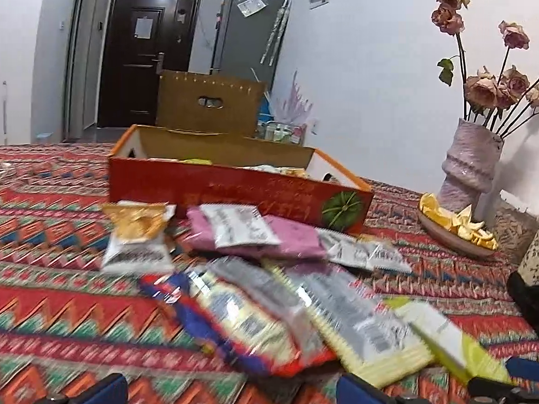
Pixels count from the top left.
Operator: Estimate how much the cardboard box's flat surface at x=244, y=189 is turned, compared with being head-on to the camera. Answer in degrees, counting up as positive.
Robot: -23
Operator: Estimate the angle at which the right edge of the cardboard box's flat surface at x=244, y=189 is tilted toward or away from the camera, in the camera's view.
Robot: Away from the camera by 10 degrees.
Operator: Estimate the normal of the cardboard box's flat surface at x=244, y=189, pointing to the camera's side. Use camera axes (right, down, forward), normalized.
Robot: (0.21, 0.42, -0.88)
